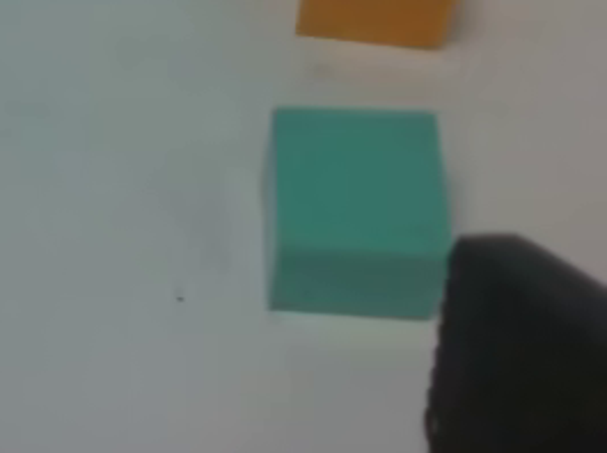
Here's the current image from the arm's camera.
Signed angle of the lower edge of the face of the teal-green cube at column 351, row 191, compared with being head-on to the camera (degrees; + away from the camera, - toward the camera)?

-28

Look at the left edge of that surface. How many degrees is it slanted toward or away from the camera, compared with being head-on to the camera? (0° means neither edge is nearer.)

Toward the camera by 9°.

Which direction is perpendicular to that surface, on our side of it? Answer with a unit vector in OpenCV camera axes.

[0.11, -0.44, -0.89]

